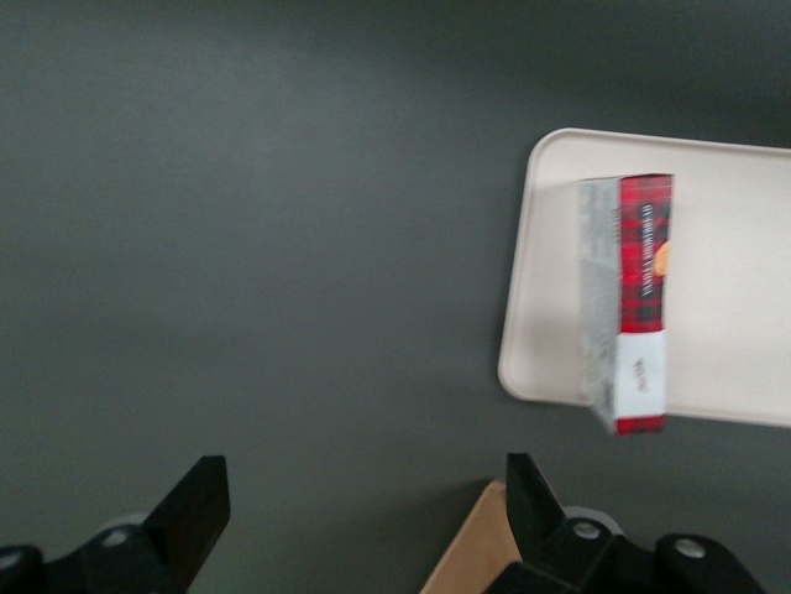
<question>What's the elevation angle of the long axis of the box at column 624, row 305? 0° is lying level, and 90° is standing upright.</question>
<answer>1 degree.</answer>
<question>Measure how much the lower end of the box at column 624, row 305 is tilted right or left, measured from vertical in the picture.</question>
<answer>Left by 1 degree.</answer>
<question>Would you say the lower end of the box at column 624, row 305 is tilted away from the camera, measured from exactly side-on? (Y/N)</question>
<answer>Y</answer>
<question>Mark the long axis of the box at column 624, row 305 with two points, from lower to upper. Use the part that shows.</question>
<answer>column 621, row 434 and column 625, row 176</answer>
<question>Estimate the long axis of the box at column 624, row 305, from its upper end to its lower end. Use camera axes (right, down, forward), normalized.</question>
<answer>x=0.09, y=0.98, z=0.20</answer>
